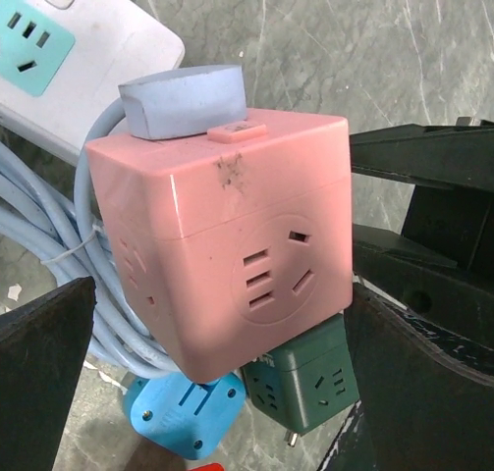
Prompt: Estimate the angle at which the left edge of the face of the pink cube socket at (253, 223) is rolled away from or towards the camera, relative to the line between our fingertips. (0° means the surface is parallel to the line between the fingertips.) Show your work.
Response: Normal (right, down, forward): (0.55, 0.28, -0.78)
Line between the fingertips: (1.00, 0.01, 0.02)
Result: 32 deg towards the camera

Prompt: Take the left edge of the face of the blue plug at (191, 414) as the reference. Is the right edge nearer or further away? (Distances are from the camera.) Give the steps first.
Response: Normal (right, down, forward): (0.52, 0.05, -0.86)
Result: Further away

